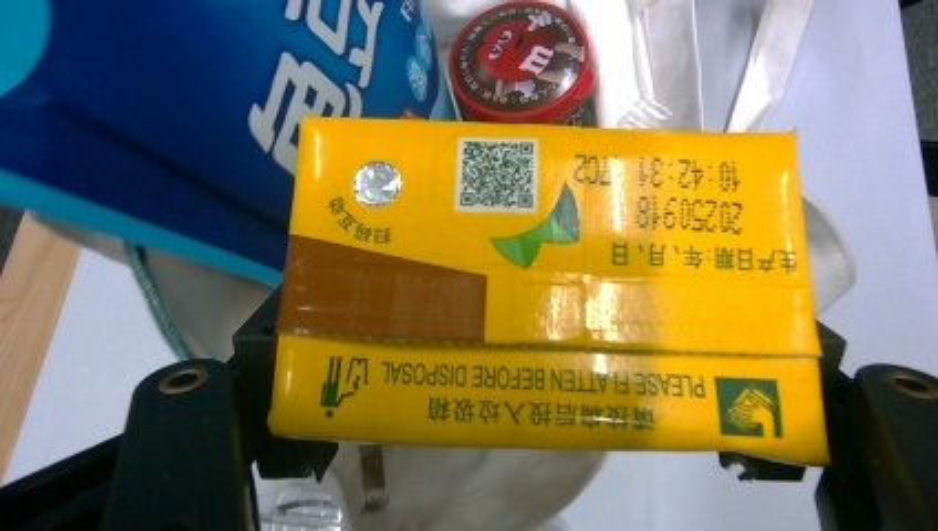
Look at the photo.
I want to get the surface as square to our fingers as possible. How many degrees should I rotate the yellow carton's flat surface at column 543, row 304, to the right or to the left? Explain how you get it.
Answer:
Normal (right, down, forward): (-0.02, -0.21, -0.98)
Fingers: (0.00, -0.32, 0.95)
Result: Turn it to the right by 2°
